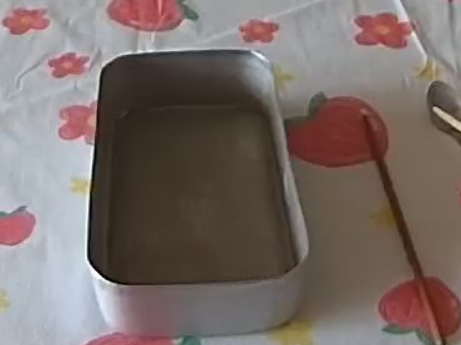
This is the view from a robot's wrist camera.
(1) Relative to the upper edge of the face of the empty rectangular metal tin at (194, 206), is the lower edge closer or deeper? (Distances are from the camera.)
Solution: closer
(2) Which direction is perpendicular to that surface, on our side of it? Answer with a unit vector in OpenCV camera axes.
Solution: x=0.00, y=-0.69, z=-0.73
